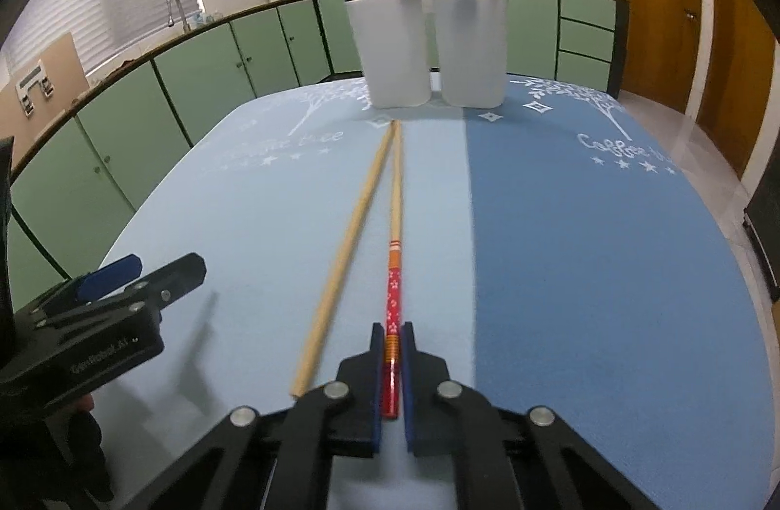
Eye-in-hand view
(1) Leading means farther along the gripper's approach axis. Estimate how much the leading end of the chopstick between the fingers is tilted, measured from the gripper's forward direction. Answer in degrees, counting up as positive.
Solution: 35
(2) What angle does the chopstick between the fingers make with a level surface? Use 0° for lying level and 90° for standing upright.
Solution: 1°
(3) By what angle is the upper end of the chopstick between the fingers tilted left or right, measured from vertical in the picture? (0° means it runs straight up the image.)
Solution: 2° right
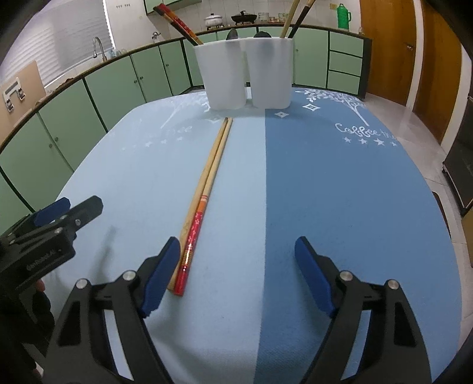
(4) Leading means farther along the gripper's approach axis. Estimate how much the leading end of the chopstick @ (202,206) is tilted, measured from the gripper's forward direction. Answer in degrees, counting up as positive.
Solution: 36
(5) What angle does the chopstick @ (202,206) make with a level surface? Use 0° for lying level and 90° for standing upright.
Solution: 0°
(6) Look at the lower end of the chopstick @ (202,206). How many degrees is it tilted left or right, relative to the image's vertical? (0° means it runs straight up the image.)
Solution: 17° left
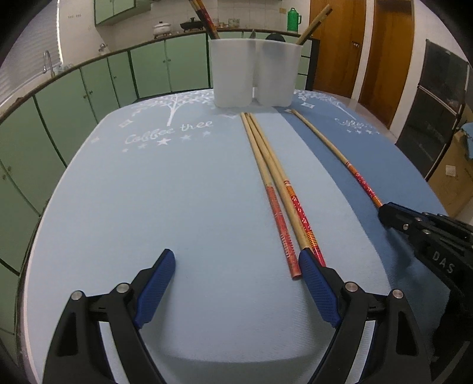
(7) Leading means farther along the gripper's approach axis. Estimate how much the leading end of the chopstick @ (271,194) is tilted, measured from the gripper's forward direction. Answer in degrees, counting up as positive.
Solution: 36
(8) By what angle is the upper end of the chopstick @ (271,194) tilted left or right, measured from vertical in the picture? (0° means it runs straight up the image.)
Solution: 19° left
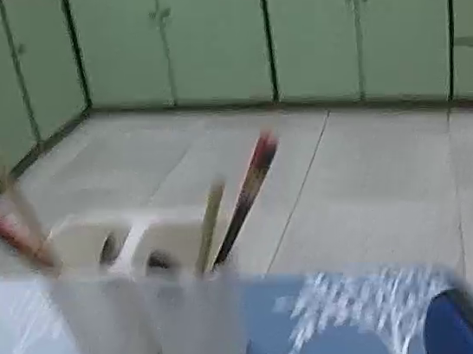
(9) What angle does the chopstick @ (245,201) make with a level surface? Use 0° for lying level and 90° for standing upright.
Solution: 64°
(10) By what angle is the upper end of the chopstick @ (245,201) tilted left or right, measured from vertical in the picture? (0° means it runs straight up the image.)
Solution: 22° right
